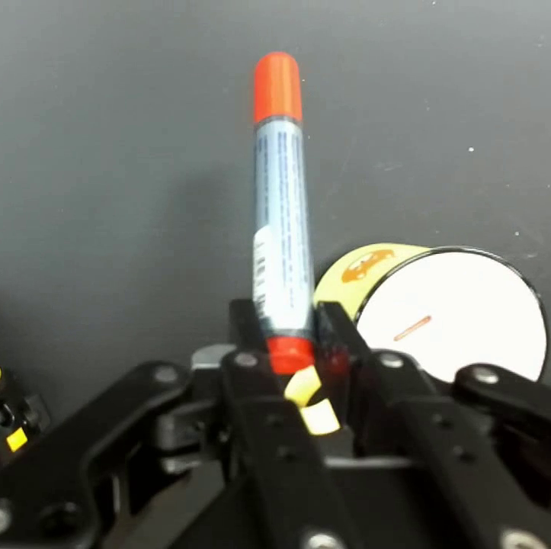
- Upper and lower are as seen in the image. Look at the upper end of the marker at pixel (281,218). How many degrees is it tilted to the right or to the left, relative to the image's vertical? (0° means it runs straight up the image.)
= to the left by 2 degrees
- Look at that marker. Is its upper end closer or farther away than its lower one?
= farther away
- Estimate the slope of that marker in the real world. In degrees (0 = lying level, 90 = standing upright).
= 36 degrees
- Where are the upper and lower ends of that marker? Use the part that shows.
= (275,52) and (287,374)
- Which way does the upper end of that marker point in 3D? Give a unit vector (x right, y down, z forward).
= (-0.03, -0.87, 0.48)
